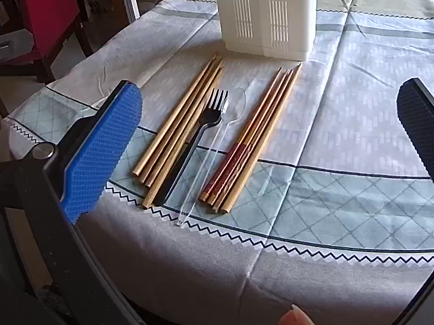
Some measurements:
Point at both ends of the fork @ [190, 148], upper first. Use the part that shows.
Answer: [225, 89] and [155, 206]
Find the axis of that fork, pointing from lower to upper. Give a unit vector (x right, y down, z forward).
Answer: x=0.40, y=-0.79, z=0.47
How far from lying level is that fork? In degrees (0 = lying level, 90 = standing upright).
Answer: 1 degree.
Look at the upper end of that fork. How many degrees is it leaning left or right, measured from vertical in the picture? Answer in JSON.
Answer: {"direction": "right", "degrees": 31}
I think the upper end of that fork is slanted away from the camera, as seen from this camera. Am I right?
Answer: Yes.
